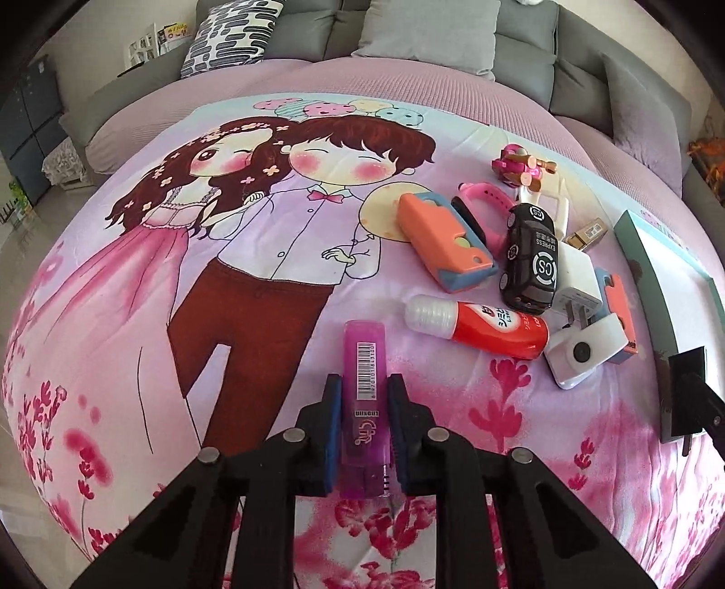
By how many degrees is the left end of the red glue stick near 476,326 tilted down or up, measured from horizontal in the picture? 14° up
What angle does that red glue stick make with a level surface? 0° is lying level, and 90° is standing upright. 6°
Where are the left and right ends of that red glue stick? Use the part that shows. 405,308 and 547,344
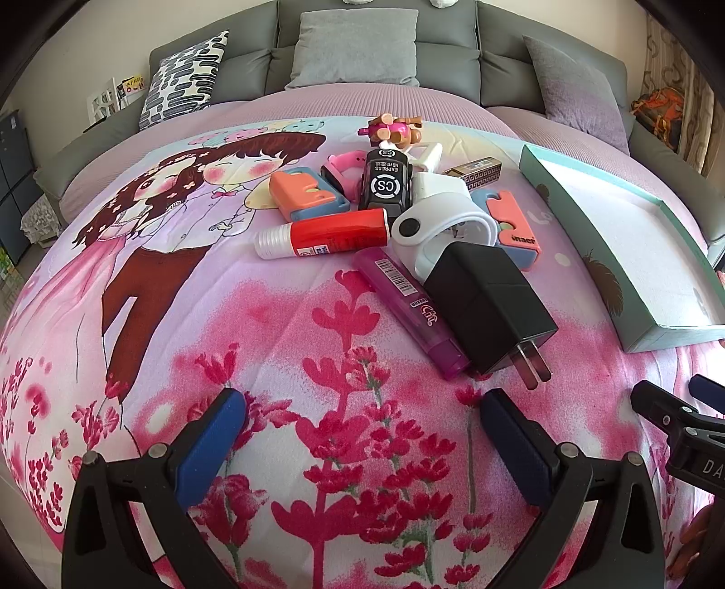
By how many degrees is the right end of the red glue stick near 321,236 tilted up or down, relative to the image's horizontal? 10° up
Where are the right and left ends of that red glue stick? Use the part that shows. 388,226 and 255,249
